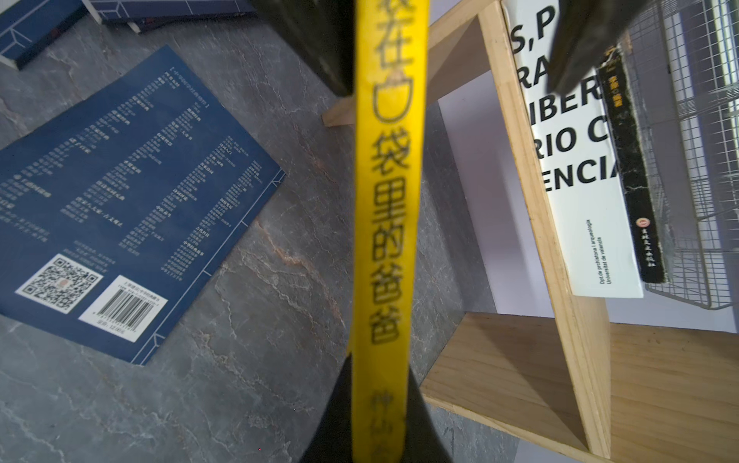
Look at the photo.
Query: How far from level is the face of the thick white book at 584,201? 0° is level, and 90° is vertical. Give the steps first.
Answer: Normal (right, down, forward): (-0.60, 0.33, -0.73)
Up: (0.69, -0.13, -0.71)
Result: 87°
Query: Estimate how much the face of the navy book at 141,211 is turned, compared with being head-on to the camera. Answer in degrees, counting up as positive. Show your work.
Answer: Normal (right, down, forward): (0.71, -0.10, -0.69)
Result: 9
